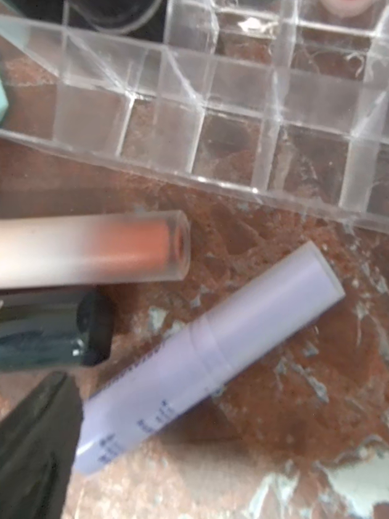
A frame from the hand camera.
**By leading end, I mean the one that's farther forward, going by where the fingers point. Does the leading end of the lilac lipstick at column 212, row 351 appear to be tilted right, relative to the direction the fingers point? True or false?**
True.

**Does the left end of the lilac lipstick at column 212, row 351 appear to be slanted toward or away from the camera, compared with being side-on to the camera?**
Away from the camera.

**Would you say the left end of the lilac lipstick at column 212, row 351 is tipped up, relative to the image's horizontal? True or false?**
False.

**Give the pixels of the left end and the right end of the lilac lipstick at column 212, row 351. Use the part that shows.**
column 68, row 456 and column 330, row 265

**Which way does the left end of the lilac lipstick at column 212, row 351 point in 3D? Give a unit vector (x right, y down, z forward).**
[-0.83, 0.53, 0.16]

